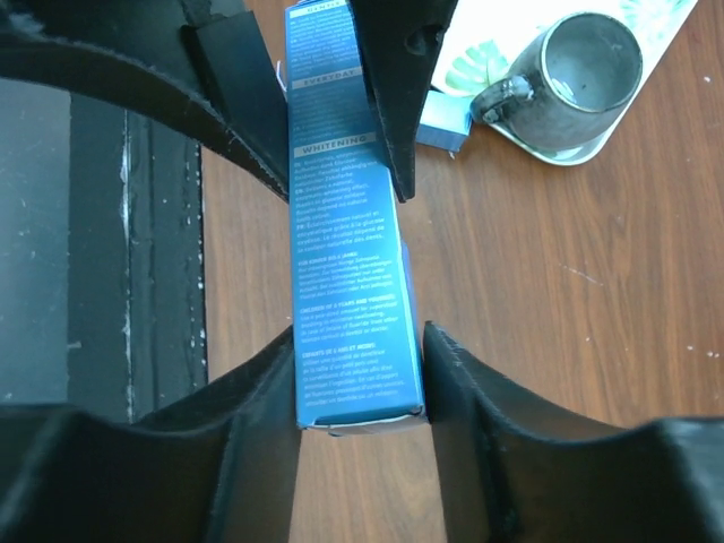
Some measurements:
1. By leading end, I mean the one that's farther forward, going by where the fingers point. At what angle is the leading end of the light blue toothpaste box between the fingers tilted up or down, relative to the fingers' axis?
16° up
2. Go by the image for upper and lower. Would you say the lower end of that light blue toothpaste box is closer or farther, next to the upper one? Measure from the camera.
Closer
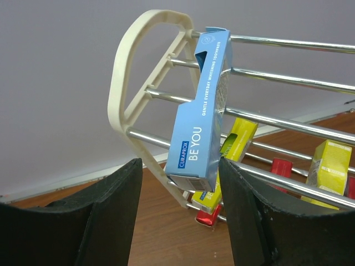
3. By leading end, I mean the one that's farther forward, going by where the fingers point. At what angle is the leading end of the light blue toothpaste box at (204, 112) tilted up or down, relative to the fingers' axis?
10° up
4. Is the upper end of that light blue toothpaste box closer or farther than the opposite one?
Farther
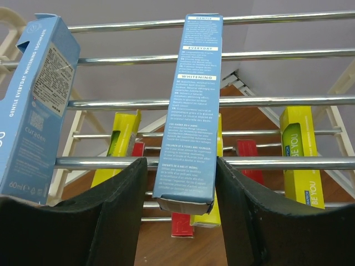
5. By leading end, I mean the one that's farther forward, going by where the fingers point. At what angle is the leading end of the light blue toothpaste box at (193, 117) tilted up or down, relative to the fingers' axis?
13° up
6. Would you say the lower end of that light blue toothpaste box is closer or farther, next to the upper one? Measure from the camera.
Closer
